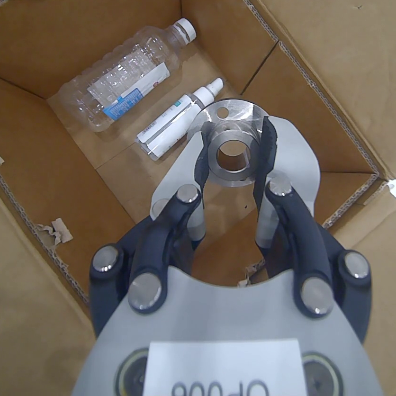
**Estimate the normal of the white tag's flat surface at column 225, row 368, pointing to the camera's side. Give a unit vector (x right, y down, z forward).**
(-0.13, -0.64, -0.76)

